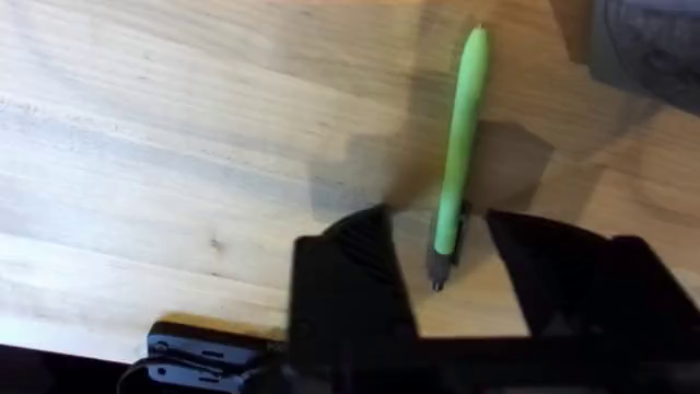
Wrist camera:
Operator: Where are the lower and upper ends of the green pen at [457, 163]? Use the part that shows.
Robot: [436, 289] and [480, 25]
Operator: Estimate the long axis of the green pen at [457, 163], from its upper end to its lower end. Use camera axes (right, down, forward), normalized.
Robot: (0.02, 0.81, 0.58)
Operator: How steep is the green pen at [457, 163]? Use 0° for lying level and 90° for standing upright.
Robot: 0 degrees
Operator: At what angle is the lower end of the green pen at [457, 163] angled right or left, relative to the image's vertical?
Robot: 9 degrees left
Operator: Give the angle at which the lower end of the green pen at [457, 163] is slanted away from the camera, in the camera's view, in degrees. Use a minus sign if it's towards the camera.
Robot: 33
